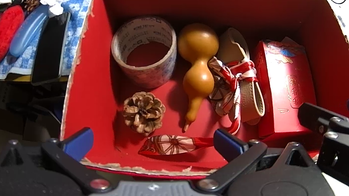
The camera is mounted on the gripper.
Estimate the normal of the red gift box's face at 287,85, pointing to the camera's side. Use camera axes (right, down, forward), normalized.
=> x=-0.02, y=-0.31, z=-0.95
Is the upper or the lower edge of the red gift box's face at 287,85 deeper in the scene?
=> Upper.
